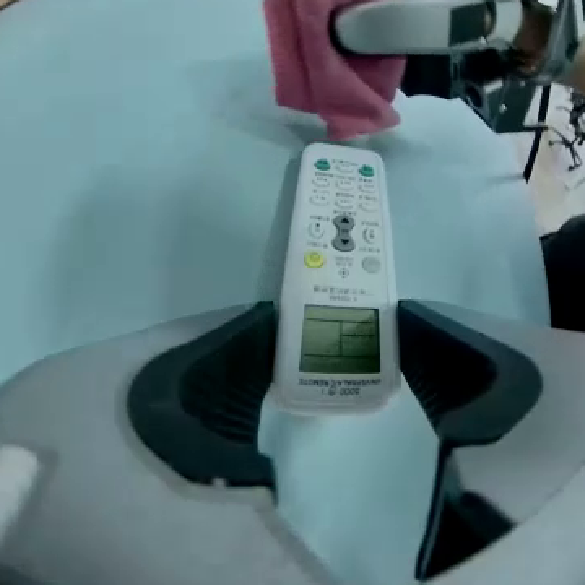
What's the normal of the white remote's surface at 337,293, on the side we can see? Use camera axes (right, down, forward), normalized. (-0.01, -0.15, -0.99)
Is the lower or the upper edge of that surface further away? Upper.
